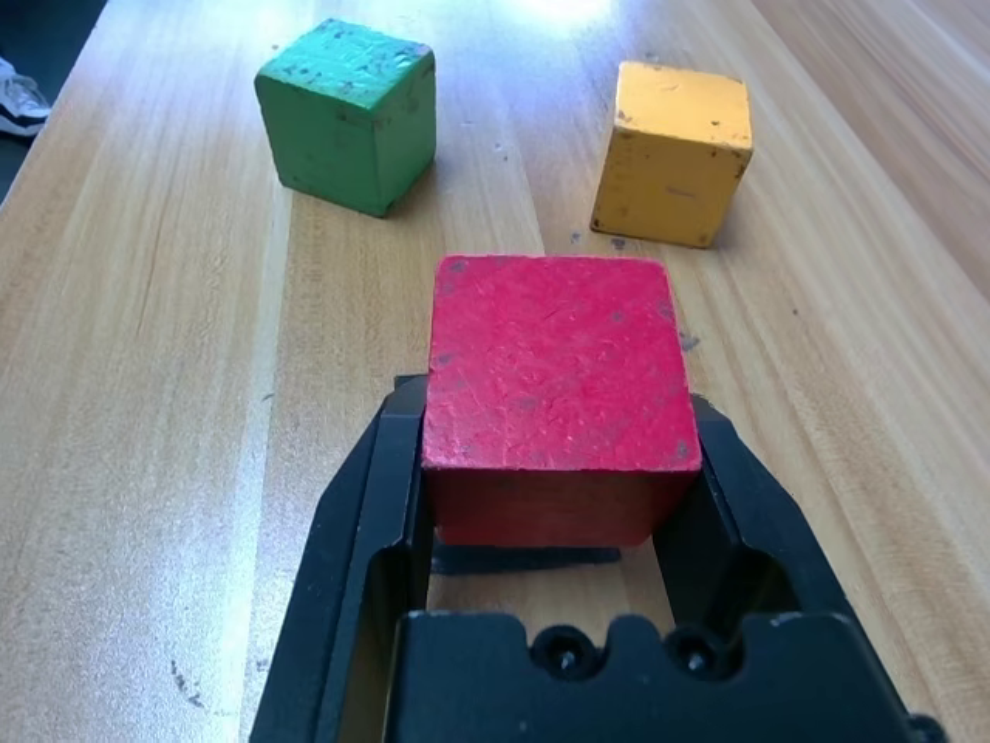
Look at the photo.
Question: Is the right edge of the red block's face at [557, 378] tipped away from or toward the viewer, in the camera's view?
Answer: Away from the viewer.

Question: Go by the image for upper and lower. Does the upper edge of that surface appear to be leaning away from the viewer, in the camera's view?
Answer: Yes.

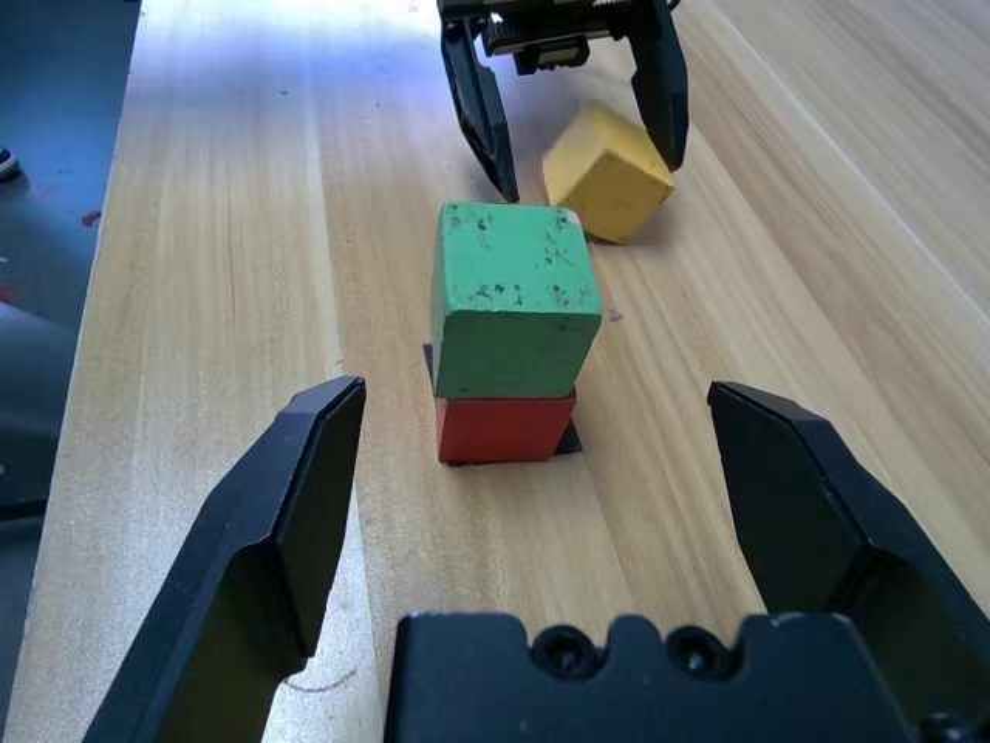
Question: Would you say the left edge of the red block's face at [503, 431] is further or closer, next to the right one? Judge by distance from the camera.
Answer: Closer.

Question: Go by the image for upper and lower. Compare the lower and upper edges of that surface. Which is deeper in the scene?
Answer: The lower edge.

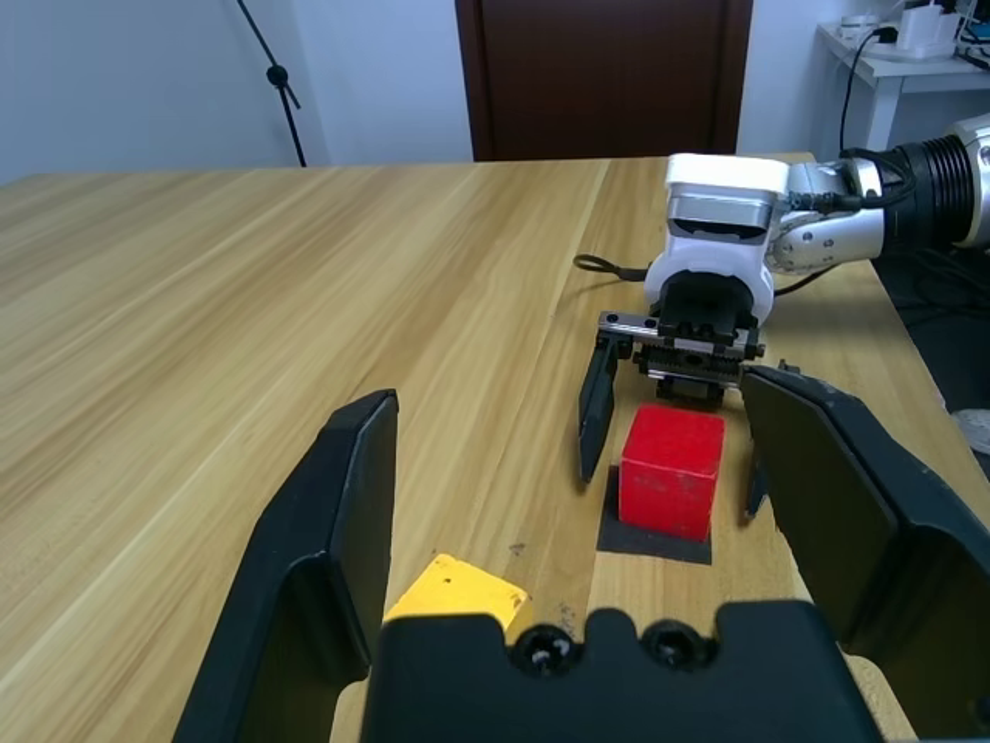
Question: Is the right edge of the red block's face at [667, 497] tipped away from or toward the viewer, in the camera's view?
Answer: Toward the viewer.

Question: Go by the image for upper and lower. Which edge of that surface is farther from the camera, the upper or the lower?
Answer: The lower edge.

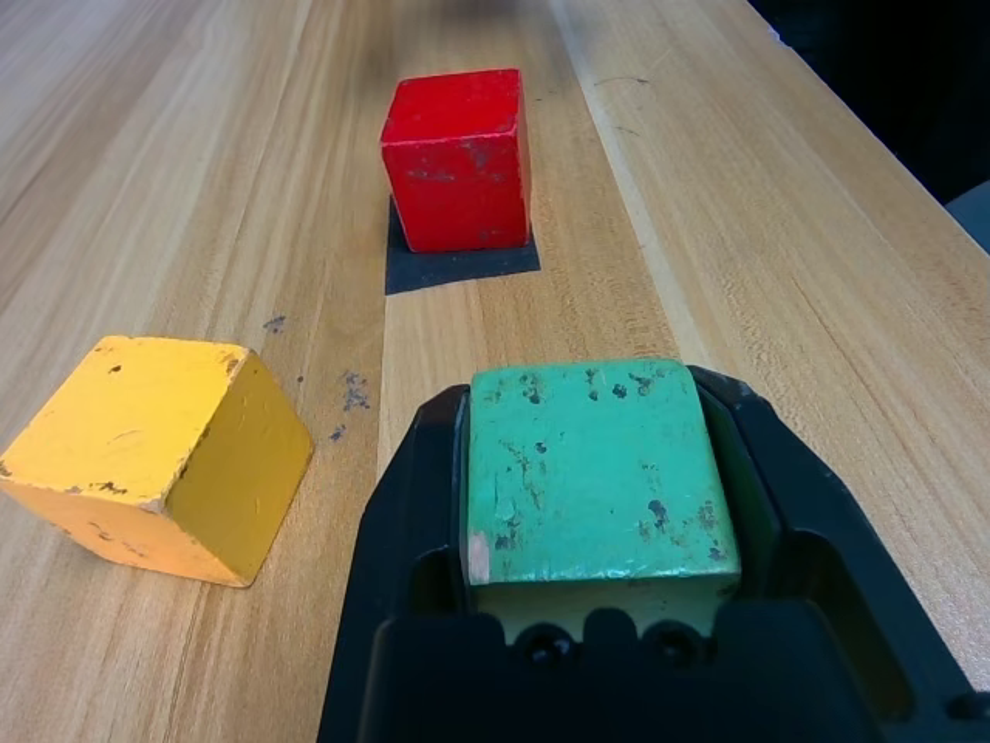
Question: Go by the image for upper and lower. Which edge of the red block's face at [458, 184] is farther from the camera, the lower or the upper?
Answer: The lower edge.

